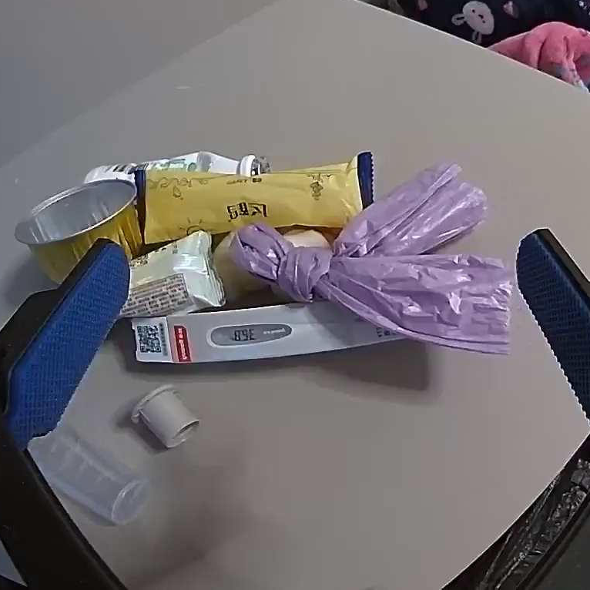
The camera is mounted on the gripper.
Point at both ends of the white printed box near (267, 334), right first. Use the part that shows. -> (401, 320) and (132, 336)
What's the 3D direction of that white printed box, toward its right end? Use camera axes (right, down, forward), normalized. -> x=0.98, y=-0.10, z=-0.17
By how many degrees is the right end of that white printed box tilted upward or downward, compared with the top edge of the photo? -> 3 deg up
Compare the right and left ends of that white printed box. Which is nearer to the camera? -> Right
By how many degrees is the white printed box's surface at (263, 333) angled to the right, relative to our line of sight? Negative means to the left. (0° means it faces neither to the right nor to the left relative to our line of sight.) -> -14
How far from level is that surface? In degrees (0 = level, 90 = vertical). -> 29 deg
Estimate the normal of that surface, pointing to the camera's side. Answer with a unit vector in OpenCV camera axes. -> x=-0.17, y=0.03, z=-0.99
